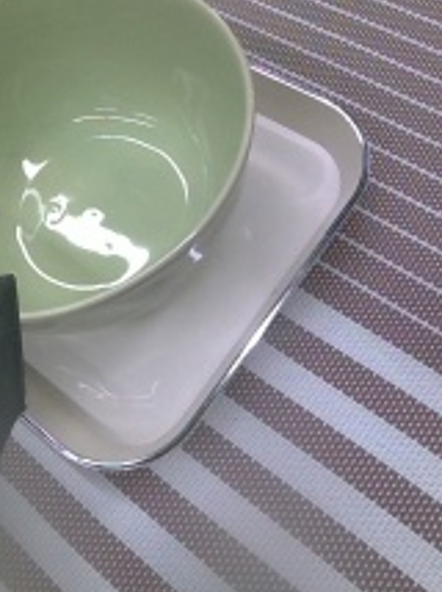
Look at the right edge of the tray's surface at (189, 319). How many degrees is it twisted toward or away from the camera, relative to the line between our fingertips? 11 degrees toward the camera
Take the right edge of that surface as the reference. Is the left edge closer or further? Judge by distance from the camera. further
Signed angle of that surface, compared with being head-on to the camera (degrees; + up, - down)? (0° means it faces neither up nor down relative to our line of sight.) 19
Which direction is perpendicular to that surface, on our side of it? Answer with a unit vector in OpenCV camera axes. [-0.14, -0.35, -0.93]
